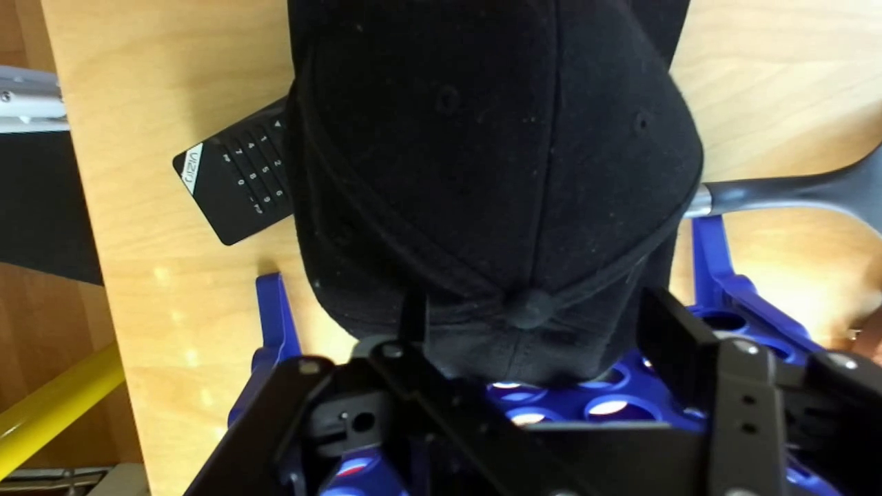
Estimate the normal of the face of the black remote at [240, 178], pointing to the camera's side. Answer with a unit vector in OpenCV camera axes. (-0.02, 0.26, -0.96)
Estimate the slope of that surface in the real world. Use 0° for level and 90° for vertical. 1 deg
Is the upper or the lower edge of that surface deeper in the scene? Lower
